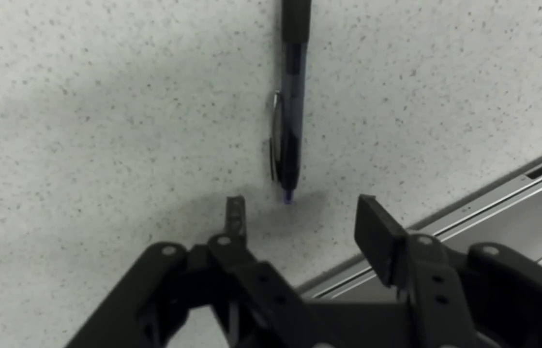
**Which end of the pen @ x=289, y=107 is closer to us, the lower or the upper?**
The upper end.

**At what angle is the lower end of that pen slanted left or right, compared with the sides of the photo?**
Left by 4°.

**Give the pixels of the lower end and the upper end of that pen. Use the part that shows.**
x=282, y=203 and x=296, y=0

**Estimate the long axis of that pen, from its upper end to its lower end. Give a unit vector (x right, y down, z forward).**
x=-0.04, y=0.87, z=0.49

